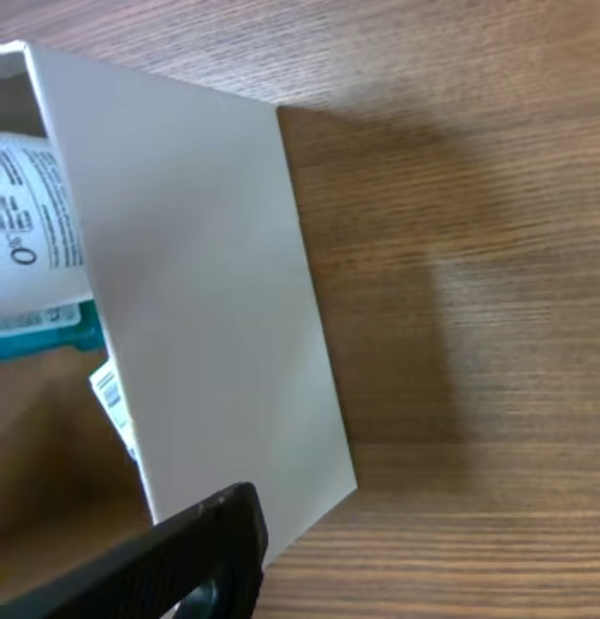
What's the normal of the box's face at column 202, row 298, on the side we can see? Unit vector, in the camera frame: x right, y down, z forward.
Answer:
x=0.79, y=-0.13, z=-0.59
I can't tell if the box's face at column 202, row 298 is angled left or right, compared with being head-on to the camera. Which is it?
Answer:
right
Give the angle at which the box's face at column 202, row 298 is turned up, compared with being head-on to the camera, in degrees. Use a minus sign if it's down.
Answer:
11
